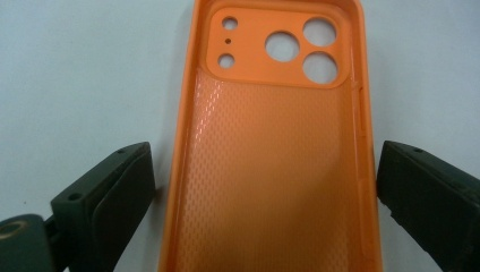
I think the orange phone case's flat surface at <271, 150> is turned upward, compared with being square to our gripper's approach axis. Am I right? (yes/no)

yes

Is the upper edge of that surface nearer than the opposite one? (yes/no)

no

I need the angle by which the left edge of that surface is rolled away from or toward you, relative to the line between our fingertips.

1 deg toward

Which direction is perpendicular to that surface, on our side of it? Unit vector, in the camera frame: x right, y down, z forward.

(0.02, -0.26, -0.97)

